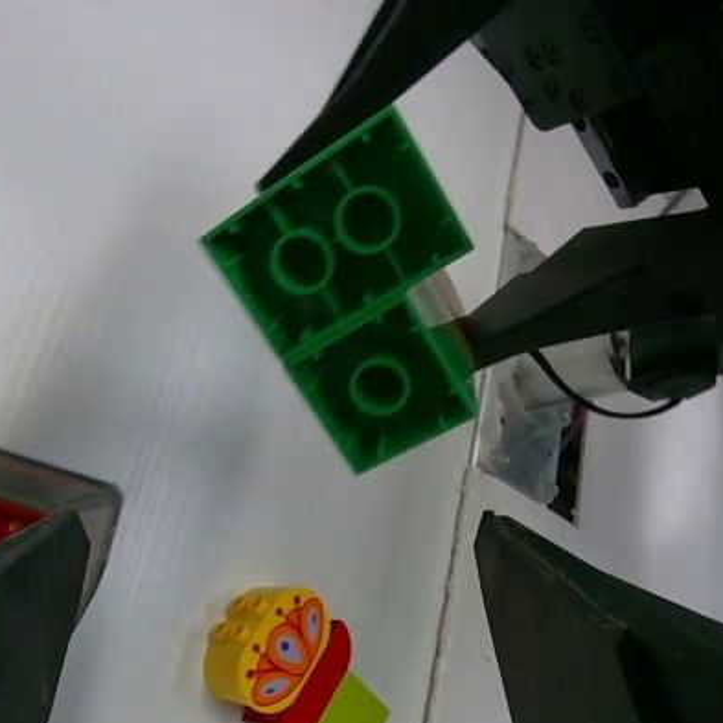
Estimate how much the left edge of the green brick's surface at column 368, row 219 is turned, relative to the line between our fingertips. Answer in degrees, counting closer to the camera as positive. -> -12
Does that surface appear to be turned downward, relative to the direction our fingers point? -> No
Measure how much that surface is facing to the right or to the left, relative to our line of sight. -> 7° left
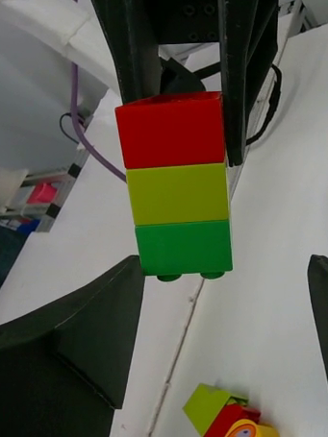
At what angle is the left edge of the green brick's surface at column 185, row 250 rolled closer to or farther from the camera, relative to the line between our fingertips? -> 0°
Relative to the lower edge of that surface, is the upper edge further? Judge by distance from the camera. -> No
